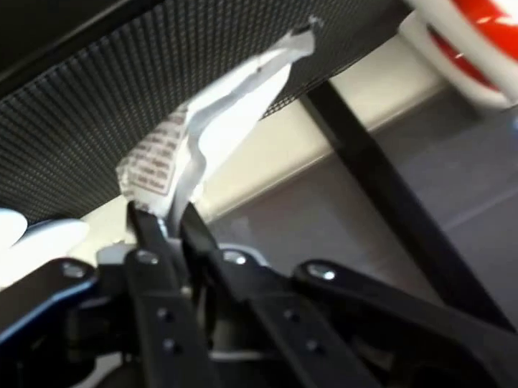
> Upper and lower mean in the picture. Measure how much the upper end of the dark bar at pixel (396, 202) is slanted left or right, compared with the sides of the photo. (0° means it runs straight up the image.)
Left by 36 degrees
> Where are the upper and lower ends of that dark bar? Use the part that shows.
(313, 89) and (495, 337)
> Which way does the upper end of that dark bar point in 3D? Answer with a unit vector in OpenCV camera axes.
(-0.53, -0.85, 0.03)
